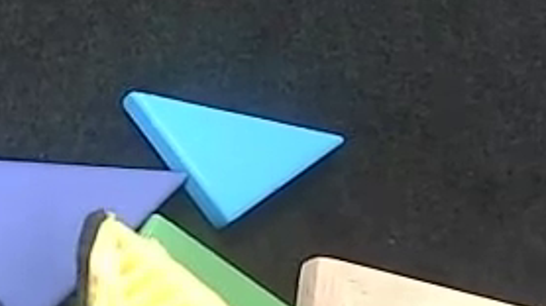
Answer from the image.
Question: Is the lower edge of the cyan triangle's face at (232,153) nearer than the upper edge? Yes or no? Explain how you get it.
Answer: Normal (right, down, forward): (0.35, -0.35, -0.87)
Result: Yes

